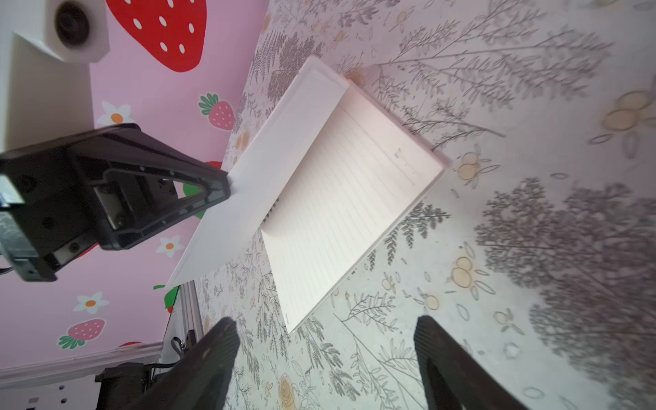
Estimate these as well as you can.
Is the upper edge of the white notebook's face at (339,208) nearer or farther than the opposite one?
farther

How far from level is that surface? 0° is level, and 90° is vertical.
0°

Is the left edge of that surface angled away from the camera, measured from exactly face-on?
yes

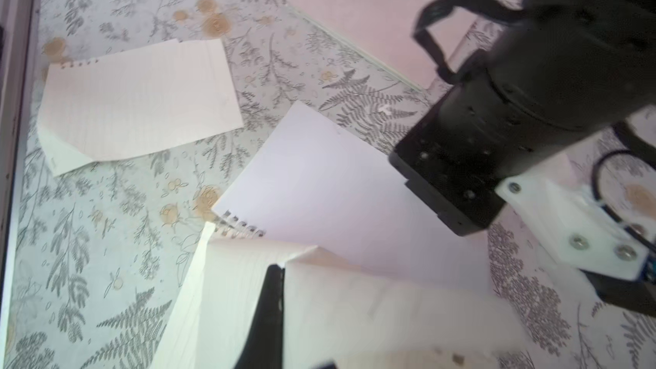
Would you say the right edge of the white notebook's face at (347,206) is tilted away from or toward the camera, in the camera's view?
away

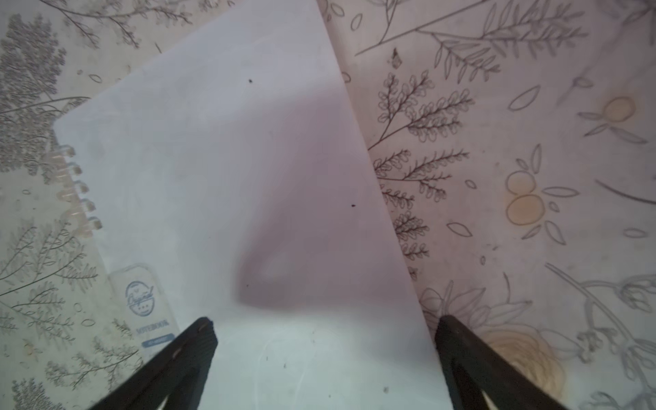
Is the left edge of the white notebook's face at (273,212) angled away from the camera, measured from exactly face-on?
yes

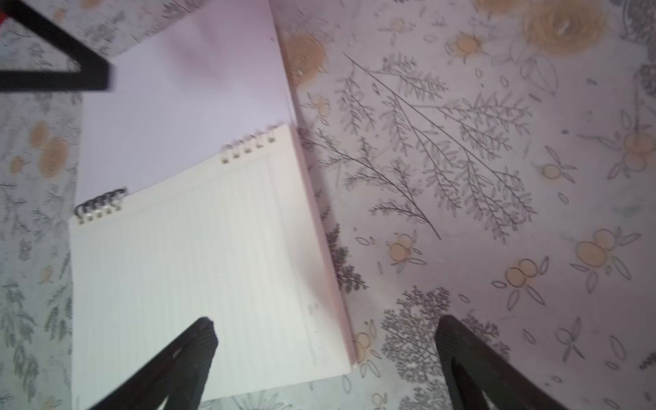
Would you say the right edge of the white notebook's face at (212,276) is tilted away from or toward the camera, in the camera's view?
toward

